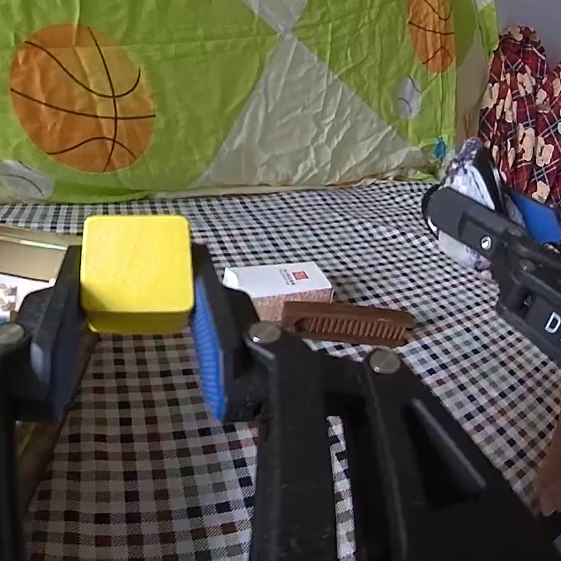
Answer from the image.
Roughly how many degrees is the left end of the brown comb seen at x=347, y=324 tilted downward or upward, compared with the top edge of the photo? 8 deg upward
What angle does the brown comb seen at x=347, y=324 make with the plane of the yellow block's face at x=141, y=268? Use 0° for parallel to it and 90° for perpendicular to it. 8 deg
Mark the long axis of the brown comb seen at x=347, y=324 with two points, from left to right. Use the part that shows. x=279, y=313 and x=414, y=332
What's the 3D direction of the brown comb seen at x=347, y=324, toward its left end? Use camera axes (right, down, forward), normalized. x=-0.98, y=-0.19, z=-0.07
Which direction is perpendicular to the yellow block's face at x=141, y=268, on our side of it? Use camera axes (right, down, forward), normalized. x=0.27, y=-0.32, z=-0.91
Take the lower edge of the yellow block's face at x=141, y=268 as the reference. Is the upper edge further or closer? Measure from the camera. further
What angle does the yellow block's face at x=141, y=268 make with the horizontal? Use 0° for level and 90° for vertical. 38 deg
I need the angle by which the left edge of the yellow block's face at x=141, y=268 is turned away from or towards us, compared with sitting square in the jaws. 3 deg away from us
